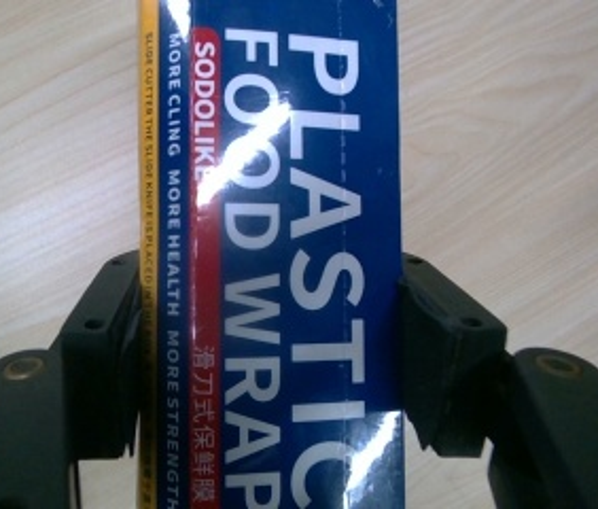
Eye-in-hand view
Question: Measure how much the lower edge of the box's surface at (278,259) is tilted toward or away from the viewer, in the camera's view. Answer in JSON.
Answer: {"direction": "toward", "degrees": 4}

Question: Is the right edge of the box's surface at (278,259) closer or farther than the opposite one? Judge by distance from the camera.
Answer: Farther

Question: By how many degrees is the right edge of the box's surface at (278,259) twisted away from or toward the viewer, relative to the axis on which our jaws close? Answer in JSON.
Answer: {"direction": "away", "degrees": 7}

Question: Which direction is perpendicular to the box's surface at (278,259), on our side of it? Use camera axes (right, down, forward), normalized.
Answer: x=0.29, y=-0.08, z=-0.95

